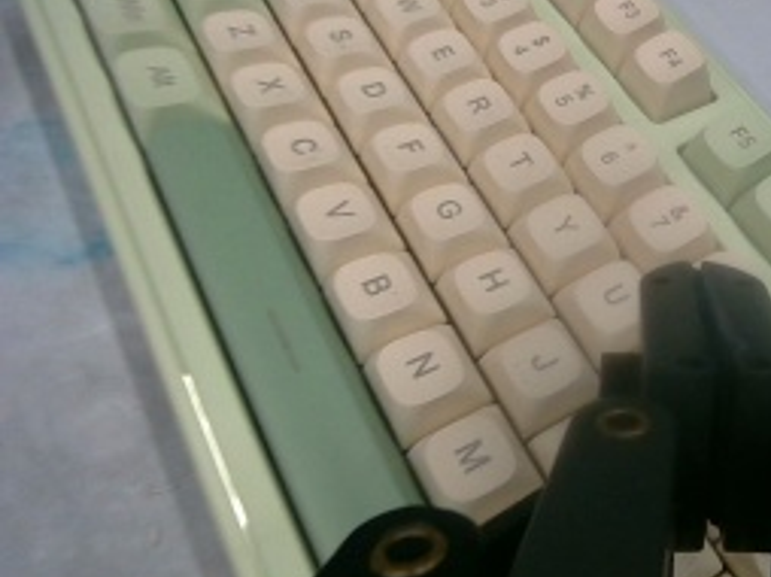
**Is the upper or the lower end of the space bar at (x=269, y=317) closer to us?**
Lower.

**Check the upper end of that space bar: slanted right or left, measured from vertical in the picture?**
Left.

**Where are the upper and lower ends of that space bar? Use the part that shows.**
(x=159, y=70) and (x=368, y=536)

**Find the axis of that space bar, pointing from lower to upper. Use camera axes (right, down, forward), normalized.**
[-0.38, -0.76, 0.53]

